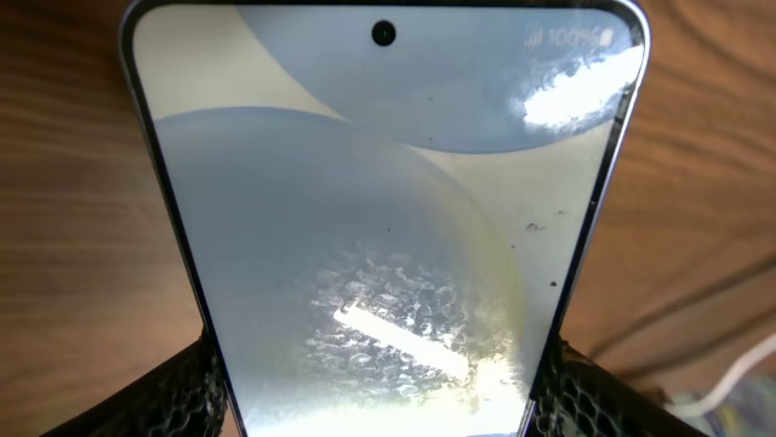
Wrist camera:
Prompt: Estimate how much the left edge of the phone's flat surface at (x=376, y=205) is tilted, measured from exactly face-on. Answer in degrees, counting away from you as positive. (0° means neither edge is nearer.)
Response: 1

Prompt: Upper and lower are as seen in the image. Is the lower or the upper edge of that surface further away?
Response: lower

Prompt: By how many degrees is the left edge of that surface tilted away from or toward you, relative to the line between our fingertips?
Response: toward by 1 degree

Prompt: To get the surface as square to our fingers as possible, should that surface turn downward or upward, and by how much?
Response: turn it up by 3 degrees

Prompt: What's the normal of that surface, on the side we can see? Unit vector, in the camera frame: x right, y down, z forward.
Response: [0.00, 0.49, -0.87]

